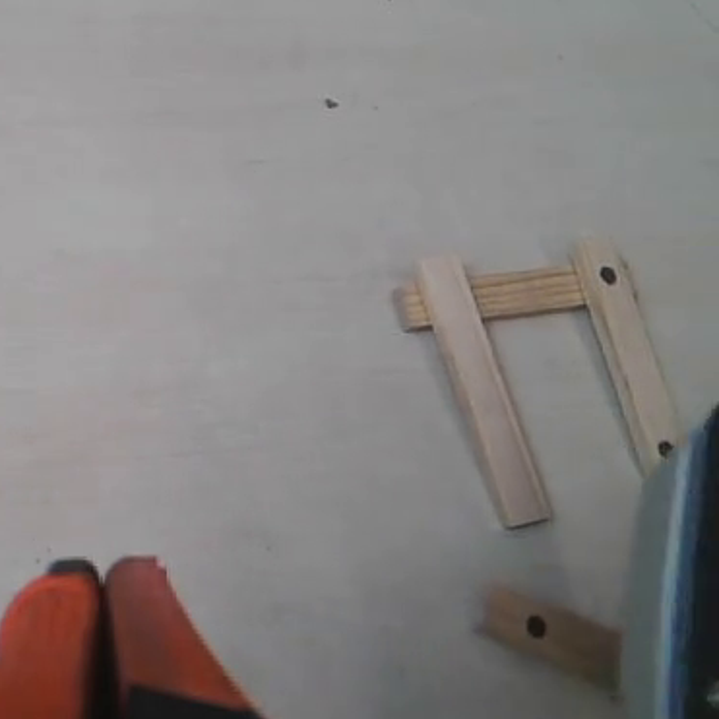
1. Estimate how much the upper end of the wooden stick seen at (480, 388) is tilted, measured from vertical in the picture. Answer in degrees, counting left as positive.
19
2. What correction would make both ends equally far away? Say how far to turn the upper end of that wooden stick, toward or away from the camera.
Turn it 16 deg toward the camera
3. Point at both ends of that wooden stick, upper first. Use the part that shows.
(436, 257) and (527, 524)
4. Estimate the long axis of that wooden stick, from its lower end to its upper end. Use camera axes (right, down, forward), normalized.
[-0.26, -0.91, 0.32]
